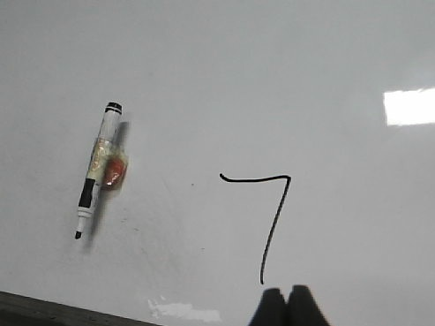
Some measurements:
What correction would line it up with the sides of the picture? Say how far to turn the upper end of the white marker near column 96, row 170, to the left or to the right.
Turn it 16 degrees to the left.

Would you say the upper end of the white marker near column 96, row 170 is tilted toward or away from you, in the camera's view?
Away from me.

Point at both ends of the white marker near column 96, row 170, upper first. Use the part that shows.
column 115, row 102 and column 77, row 239

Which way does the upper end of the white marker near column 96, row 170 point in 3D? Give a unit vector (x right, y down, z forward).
[0.22, -0.95, 0.22]

